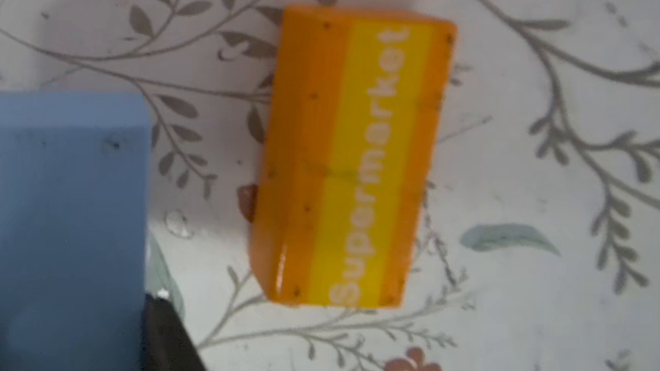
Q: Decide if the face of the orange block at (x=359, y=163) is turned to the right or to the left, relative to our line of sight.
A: Right.
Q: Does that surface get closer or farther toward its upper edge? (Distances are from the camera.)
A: Closer.
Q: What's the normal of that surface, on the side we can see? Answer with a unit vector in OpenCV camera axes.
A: x=0.40, y=0.44, z=-0.80
